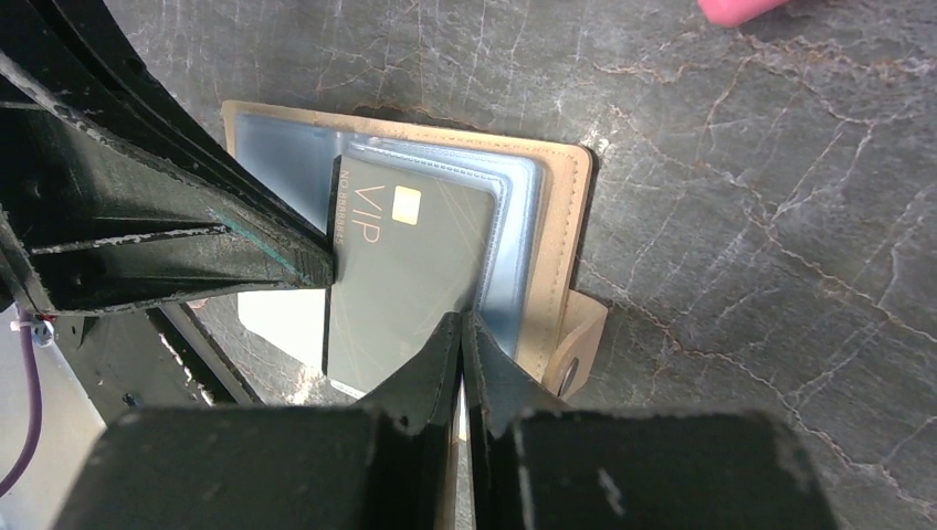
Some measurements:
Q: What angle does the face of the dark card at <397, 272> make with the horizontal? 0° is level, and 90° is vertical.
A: 11 degrees
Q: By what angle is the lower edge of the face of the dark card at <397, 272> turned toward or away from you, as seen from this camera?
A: away by 15 degrees
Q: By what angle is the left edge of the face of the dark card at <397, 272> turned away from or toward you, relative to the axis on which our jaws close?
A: away by 22 degrees
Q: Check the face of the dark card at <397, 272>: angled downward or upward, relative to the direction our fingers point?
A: up
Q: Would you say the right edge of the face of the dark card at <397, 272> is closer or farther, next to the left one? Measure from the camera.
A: closer
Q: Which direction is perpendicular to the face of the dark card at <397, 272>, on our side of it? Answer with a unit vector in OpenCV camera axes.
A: (-0.37, 0.21, -0.90)
